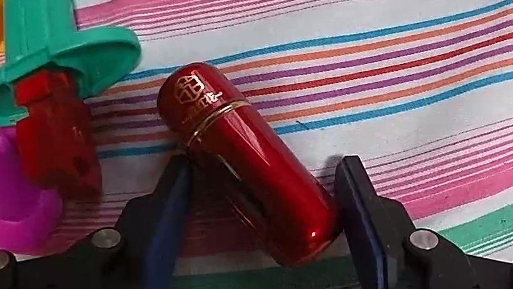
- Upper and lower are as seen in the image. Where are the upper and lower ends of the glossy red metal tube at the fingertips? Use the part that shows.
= (179, 68) and (323, 250)
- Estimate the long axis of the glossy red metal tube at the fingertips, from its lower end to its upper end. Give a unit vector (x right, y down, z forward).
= (-0.61, -0.77, 0.20)
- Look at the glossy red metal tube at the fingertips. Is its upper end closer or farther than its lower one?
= Farther.
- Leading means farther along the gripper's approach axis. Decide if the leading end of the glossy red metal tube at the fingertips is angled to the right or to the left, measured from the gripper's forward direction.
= To the left.
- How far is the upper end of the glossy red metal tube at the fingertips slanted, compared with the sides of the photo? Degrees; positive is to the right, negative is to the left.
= -38
